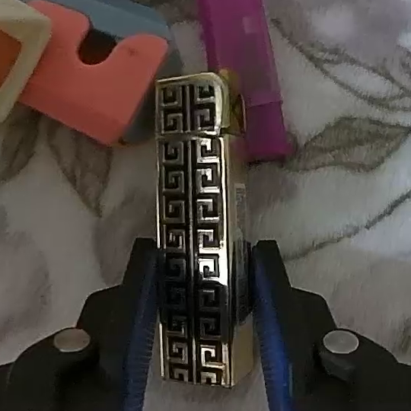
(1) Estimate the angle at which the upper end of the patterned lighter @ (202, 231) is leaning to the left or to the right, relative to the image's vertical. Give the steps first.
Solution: Ends: upper (198, 73); lower (207, 387)
Result: Left by 2°.
